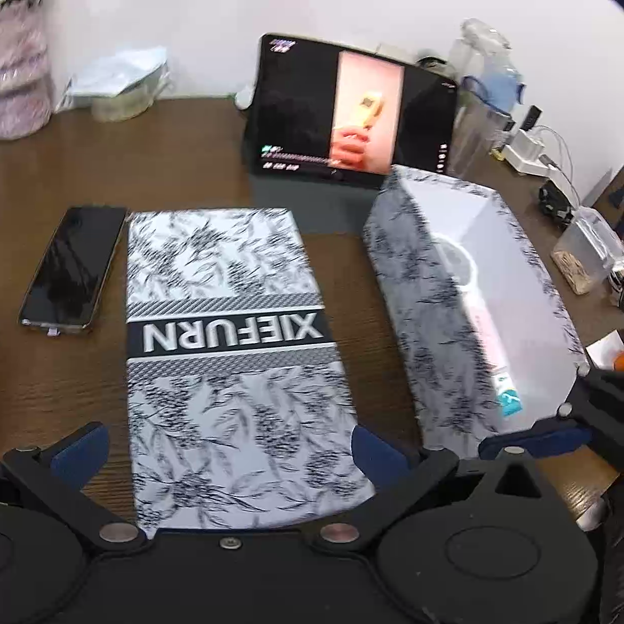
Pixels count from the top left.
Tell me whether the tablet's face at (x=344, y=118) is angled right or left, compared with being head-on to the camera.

Right

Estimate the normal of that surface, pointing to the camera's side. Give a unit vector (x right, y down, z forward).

[0.26, 0.55, -0.80]

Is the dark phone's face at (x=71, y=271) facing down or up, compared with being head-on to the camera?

Up

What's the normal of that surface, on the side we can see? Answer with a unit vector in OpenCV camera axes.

[0.22, -0.56, -0.80]

